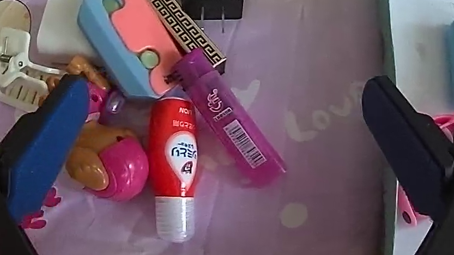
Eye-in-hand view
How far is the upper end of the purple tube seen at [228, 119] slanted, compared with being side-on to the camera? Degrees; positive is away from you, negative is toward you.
-2
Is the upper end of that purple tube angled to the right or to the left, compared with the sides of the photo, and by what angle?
Left by 35°.
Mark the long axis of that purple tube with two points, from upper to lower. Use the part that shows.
[184, 55] and [273, 181]
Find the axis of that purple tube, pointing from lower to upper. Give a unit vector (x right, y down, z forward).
x=-0.56, y=-0.82, z=-0.05
